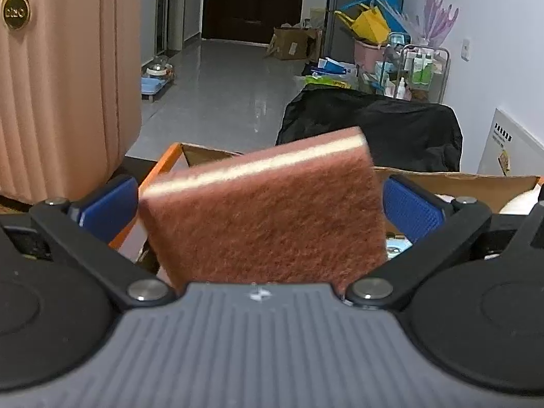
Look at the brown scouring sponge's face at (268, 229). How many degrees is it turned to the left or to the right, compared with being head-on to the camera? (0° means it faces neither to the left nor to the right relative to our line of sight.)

Left by 5°.

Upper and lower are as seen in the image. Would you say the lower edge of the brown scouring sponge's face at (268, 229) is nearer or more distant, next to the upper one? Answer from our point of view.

More distant.

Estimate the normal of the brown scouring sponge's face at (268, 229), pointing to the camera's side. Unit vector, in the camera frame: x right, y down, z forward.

x=-0.06, y=0.52, z=-0.85

